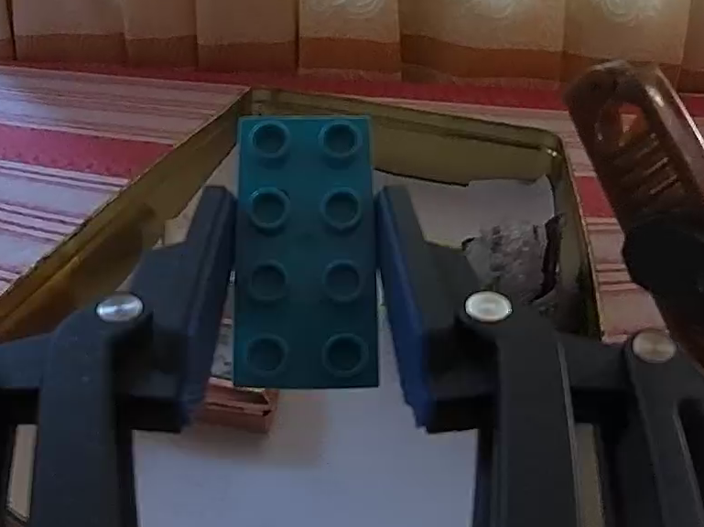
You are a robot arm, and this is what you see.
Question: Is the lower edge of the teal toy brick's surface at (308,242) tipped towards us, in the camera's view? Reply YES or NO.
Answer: YES

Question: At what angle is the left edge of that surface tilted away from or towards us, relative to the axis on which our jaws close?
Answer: 0 deg

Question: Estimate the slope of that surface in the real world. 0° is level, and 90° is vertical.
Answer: 41 deg

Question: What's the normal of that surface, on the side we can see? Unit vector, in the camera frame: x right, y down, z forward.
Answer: (0.10, -0.17, -0.98)

